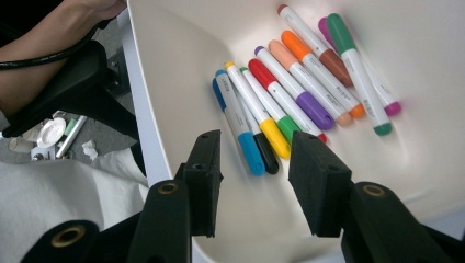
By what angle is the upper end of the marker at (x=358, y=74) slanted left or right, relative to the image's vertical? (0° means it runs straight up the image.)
24° left
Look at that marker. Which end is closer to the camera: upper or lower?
lower
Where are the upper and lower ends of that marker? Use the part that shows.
(x=332, y=14) and (x=384, y=134)
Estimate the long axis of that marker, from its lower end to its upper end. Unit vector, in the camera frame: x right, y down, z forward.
(-0.28, -0.94, 0.20)
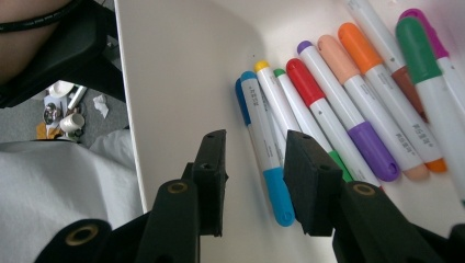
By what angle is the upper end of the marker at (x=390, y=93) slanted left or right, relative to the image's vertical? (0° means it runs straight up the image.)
35° left
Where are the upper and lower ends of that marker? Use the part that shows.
(x=342, y=25) and (x=445, y=171)
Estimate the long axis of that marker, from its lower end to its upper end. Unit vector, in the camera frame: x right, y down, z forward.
(-0.40, -0.87, 0.27)
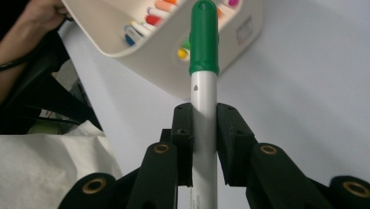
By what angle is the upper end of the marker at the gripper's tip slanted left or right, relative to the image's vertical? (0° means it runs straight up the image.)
0°
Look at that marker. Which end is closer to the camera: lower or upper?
lower
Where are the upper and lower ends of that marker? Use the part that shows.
(x=203, y=0) and (x=204, y=208)
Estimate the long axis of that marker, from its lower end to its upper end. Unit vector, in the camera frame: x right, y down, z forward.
(0.01, -0.99, 0.14)
